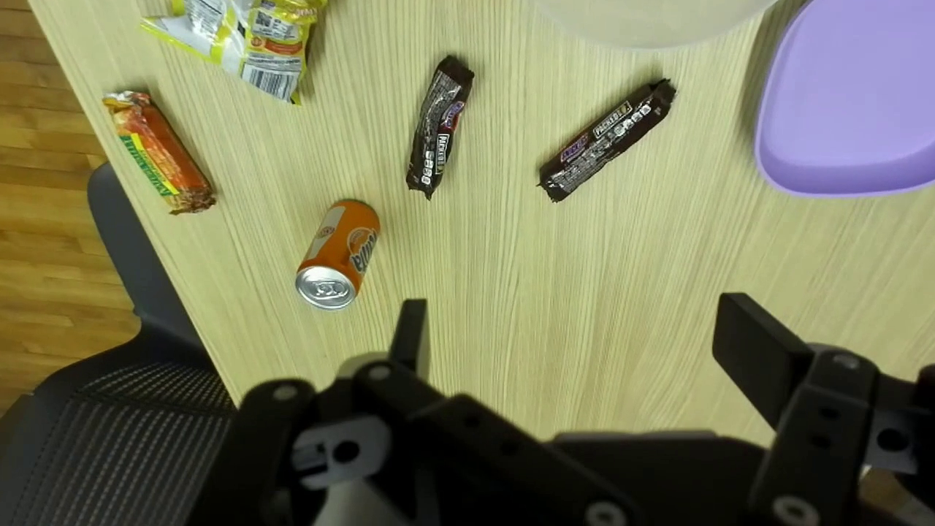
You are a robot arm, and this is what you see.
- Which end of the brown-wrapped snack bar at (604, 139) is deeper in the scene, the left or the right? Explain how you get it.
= Ends: right (671, 84); left (543, 189)
Axis, left to right (right, down, forward): [0.65, -0.53, -0.54]
Result: The left end.
